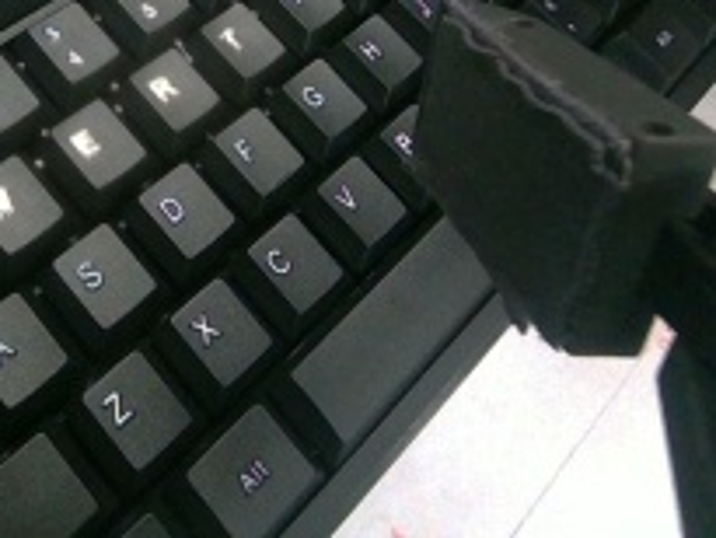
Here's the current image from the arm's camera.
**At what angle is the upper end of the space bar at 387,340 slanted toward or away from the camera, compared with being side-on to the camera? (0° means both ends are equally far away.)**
29 degrees away

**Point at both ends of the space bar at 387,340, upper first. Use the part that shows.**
475,244 and 299,436

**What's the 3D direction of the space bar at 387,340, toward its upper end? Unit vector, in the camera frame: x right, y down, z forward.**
x=0.61, y=-0.61, z=0.51

